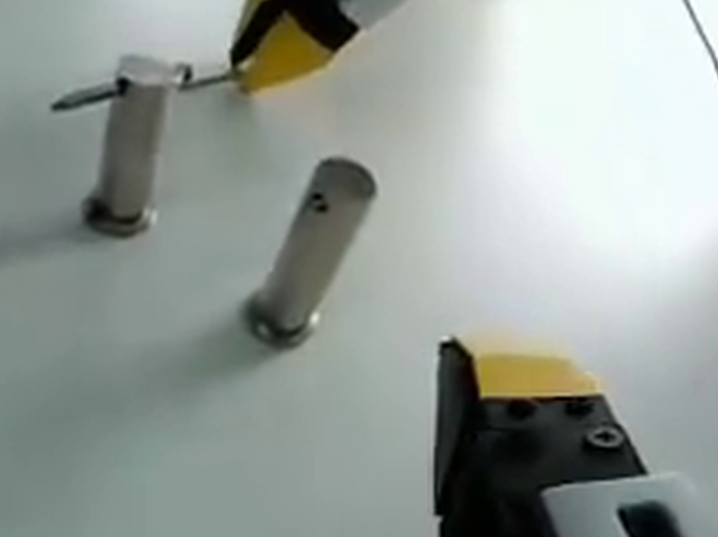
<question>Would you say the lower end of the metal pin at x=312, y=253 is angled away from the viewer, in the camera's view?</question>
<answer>Yep</answer>
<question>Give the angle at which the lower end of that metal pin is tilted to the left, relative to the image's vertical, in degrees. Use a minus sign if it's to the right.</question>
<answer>25</answer>
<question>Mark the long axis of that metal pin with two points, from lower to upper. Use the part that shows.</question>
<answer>x=267, y=343 and x=353, y=161</answer>
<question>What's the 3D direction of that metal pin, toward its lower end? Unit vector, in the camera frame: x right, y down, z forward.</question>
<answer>[-0.35, 0.66, 0.66]</answer>
